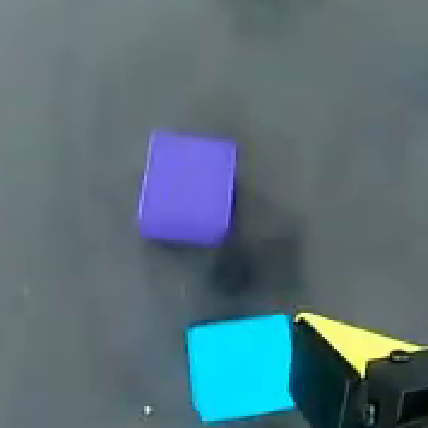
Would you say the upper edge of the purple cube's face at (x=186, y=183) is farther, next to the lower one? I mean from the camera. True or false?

True.

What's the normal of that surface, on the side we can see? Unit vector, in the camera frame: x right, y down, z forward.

(0.09, -0.25, -0.97)

